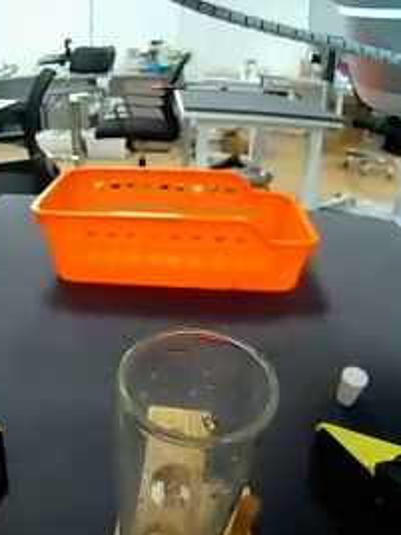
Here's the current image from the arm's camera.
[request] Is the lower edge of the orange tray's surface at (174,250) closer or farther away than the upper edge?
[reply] Farther away
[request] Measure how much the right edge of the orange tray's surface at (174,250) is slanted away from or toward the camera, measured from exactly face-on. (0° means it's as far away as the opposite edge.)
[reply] Toward by 4°
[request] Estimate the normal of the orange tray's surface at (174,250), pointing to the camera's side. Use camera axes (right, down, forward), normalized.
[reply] x=-0.01, y=0.65, z=-0.76
